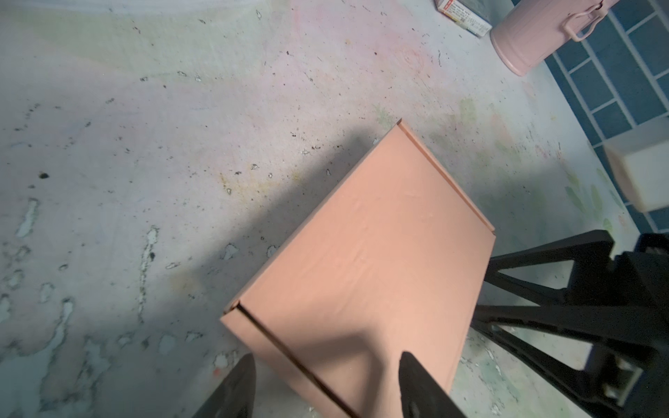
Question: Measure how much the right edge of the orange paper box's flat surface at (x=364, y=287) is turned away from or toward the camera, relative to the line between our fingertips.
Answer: 25 degrees away

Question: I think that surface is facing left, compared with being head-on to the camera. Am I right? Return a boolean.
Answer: false

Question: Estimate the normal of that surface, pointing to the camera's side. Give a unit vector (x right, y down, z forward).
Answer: (0.47, -0.36, -0.81)

